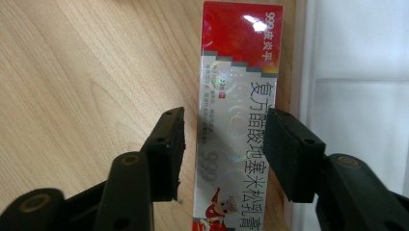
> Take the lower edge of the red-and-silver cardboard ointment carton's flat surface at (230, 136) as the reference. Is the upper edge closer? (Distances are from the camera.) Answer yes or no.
yes
